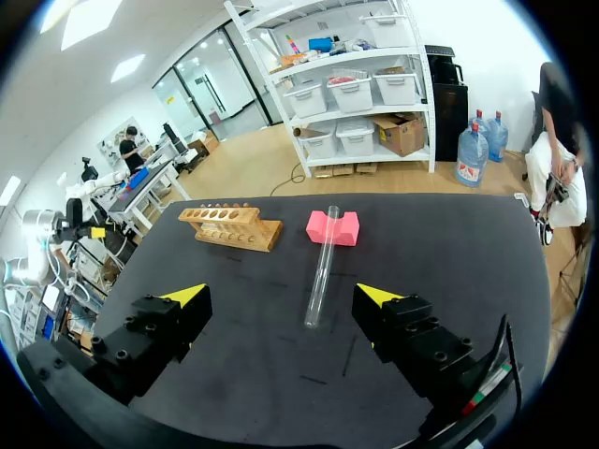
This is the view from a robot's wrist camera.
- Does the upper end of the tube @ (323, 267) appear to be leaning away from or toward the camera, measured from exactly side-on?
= Away
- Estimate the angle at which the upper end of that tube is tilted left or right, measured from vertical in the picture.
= Right by 11°
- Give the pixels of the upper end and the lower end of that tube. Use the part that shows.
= (333, 205) and (310, 328)
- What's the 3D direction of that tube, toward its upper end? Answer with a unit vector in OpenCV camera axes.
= x=0.21, y=-0.86, z=0.47
